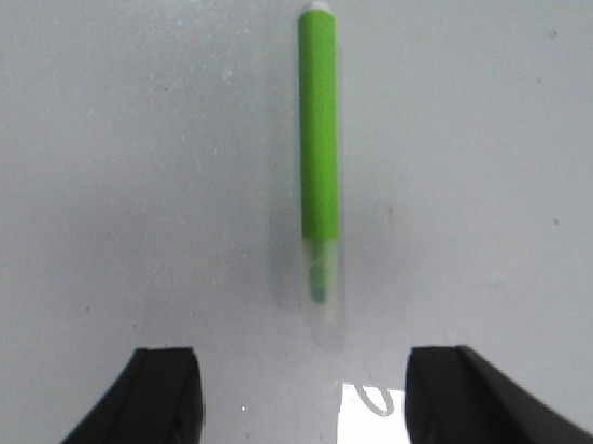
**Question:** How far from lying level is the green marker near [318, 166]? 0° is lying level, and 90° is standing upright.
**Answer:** 3 deg.

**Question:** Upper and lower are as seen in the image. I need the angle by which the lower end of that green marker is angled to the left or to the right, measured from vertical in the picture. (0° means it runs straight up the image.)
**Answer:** Right by 1 deg.

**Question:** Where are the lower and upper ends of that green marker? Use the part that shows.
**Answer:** [322, 315] and [315, 1]

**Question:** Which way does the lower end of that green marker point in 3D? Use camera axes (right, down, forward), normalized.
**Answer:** (0.02, 1.00, -0.04)

